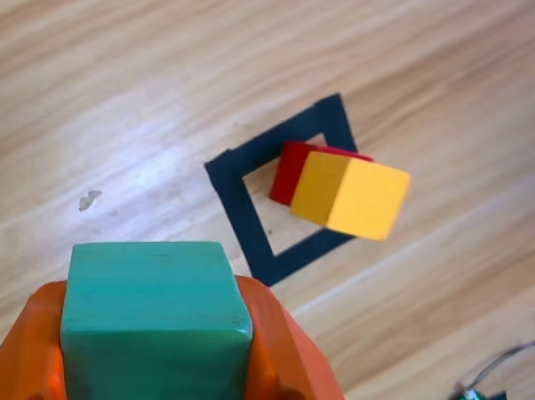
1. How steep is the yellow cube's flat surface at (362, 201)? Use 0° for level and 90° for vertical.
9°
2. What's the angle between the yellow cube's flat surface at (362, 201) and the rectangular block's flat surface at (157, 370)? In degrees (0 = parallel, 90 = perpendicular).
11°
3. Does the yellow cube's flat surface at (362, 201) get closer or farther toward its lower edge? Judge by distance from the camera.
farther
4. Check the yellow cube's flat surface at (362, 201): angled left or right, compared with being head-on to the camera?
right
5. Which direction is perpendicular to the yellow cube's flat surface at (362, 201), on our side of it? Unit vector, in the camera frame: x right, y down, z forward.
(0.42, 0.32, -0.85)
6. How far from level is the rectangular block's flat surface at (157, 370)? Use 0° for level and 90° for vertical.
16°
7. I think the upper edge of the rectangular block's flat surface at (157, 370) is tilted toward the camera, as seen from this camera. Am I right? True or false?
true
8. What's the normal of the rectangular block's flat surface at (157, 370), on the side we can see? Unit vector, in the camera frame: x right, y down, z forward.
(0.25, 0.34, -0.91)
